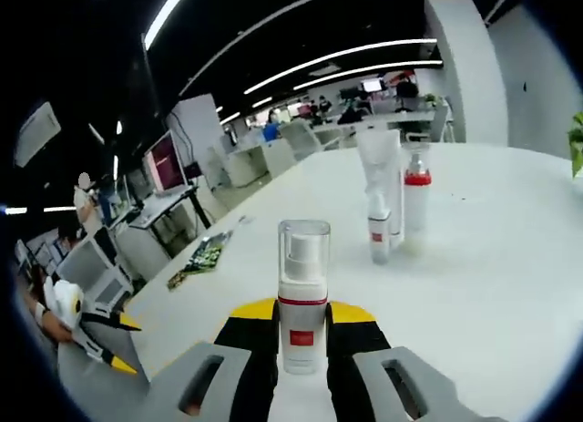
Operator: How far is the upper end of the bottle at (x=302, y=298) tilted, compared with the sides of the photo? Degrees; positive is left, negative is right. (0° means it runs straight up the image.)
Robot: 1
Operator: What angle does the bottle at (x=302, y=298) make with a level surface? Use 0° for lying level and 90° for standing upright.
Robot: 63 deg
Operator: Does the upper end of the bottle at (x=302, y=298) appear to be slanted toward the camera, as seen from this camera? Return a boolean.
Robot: true
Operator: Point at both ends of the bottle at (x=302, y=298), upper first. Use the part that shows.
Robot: (x=301, y=220) and (x=303, y=374)
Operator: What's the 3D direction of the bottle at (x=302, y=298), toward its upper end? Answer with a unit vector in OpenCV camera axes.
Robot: x=-0.02, y=-0.99, z=-0.10
